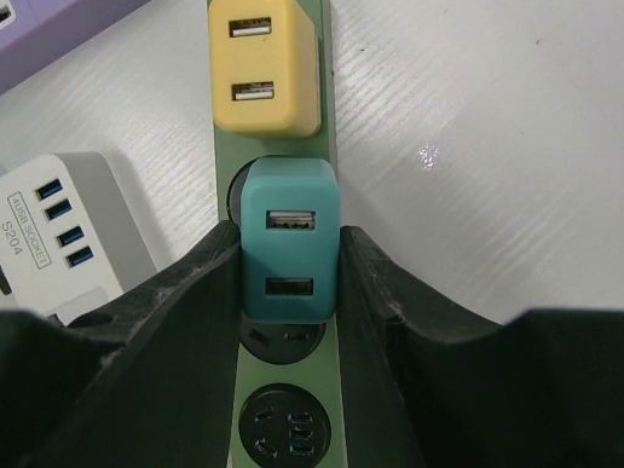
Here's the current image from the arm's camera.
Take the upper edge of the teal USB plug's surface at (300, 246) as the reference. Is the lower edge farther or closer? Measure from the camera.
farther
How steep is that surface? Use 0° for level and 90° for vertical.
10°
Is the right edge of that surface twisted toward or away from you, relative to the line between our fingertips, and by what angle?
0°
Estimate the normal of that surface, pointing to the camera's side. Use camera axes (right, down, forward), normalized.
x=0.03, y=0.22, z=-0.98
